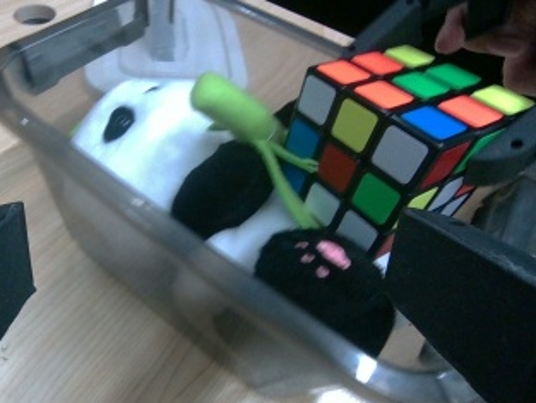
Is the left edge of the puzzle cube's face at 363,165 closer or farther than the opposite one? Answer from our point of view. farther
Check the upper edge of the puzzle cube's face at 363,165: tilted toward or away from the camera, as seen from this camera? toward
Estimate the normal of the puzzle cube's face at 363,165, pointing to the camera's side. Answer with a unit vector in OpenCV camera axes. [-0.76, 0.31, -0.57]
